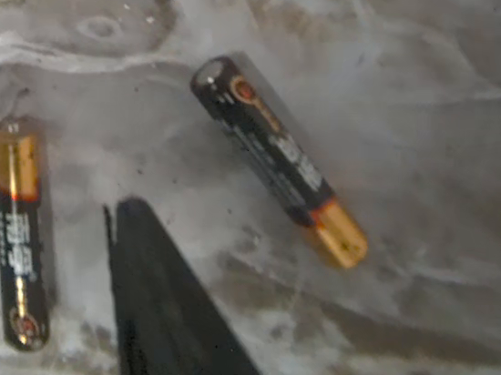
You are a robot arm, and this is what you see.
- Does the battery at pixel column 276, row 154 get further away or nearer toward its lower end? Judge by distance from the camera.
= further away
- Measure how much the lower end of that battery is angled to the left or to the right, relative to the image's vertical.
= 34° right
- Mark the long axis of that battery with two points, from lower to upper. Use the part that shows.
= column 352, row 267 and column 212, row 58
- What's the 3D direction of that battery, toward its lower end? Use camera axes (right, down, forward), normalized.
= x=0.49, y=0.72, z=0.48
